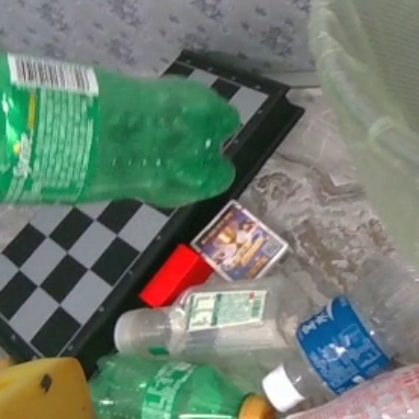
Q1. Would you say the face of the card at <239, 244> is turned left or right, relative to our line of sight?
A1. Left.

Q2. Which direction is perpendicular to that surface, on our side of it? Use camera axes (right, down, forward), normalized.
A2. x=-0.49, y=-0.48, z=-0.73

